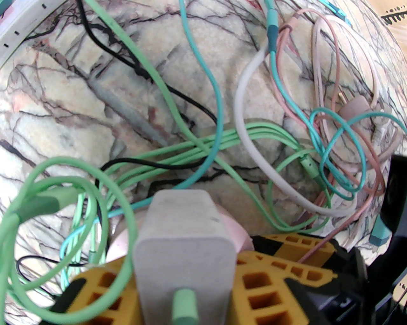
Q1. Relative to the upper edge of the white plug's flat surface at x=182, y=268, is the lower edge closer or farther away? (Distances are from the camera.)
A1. Farther away.

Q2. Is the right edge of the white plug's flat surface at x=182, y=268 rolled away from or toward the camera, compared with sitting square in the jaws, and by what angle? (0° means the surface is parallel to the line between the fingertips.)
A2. Toward by 1 deg.

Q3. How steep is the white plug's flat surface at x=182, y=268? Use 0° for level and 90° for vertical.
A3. 7 deg.

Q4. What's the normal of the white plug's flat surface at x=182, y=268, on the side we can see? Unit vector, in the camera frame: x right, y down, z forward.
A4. [0.11, 0.12, -0.99]

